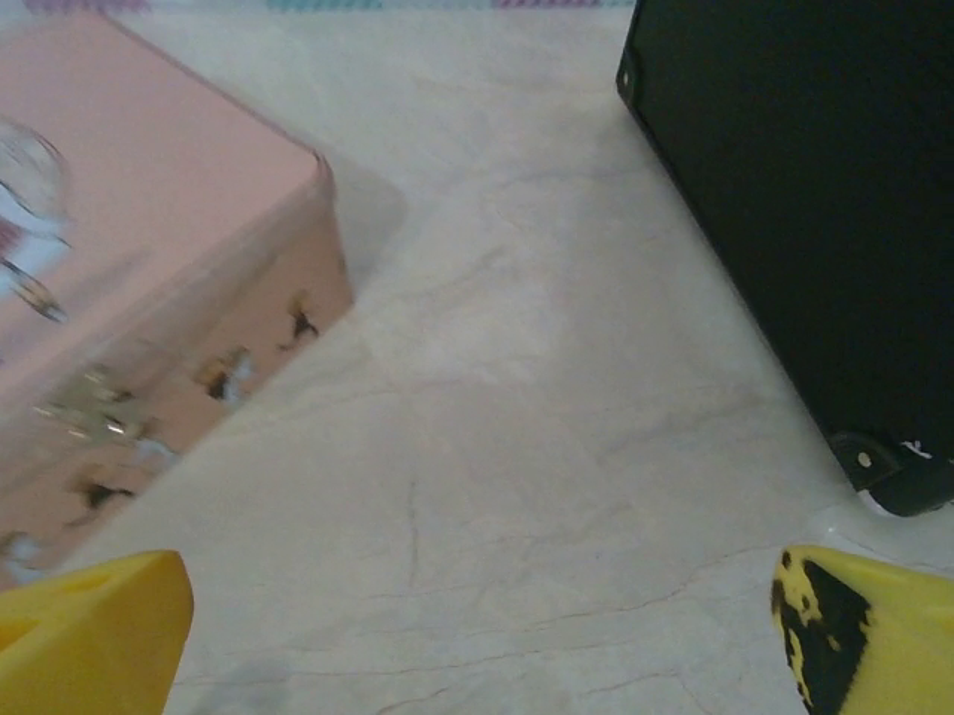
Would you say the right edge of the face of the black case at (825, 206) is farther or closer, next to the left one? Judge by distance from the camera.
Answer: closer
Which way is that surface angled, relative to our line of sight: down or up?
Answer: down
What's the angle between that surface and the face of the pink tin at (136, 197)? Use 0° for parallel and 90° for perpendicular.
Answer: 87 deg
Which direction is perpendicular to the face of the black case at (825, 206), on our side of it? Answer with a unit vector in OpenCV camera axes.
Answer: x=-0.97, y=0.21, z=-0.14
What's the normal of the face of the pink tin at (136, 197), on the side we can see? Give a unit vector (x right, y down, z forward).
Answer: x=0.06, y=-0.51, z=-0.86
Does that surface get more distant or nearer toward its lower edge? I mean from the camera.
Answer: nearer
